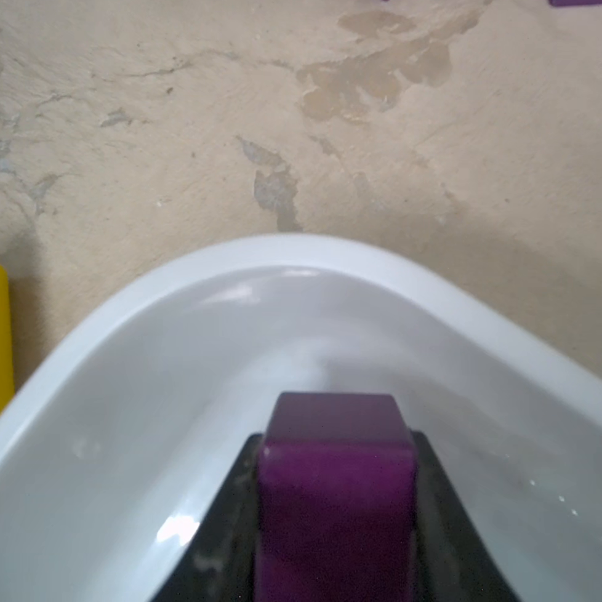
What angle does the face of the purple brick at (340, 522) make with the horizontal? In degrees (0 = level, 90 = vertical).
21°
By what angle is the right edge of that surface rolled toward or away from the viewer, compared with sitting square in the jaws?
away by 1°
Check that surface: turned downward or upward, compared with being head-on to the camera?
down
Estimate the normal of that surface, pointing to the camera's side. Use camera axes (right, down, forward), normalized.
(-0.06, 0.17, -0.98)
